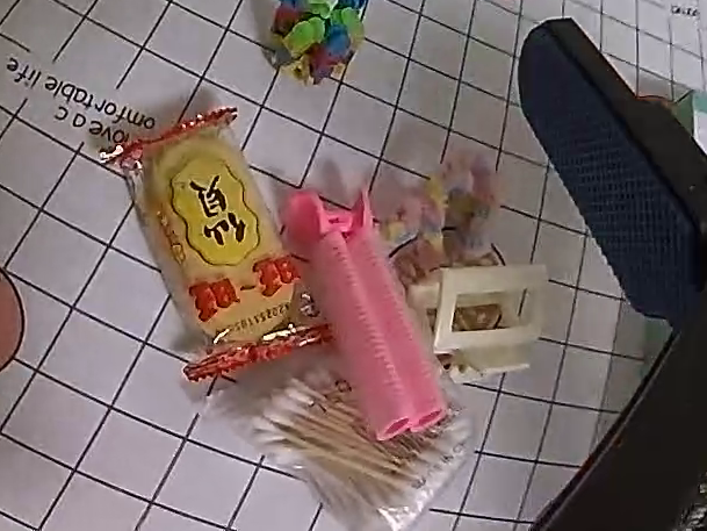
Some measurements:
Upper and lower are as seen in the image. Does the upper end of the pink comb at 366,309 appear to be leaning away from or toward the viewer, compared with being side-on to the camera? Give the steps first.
Ends: upper 316,184; lower 416,432
Axis, lower to upper (right, down, forward): [-0.33, -0.82, 0.48]
Result: away from the viewer
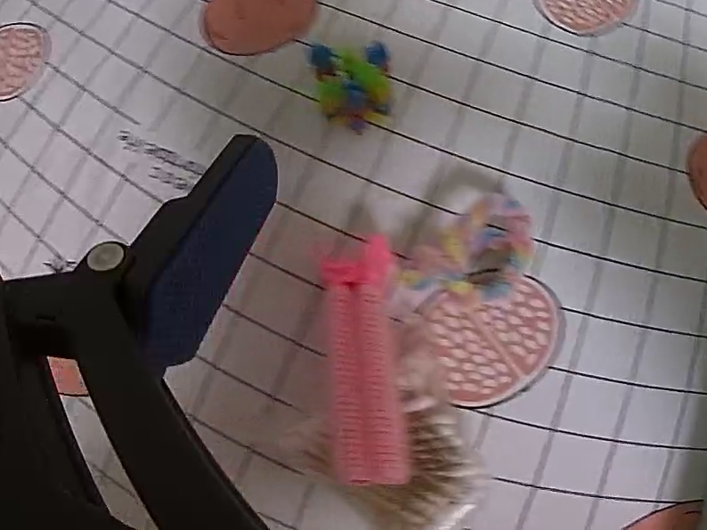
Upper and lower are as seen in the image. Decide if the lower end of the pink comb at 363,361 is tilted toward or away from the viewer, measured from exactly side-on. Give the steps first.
Ends: lower 380,485; upper 354,235
Axis, upper to lower (right, down, forward): [0.02, 0.85, -0.53]
Result: toward the viewer
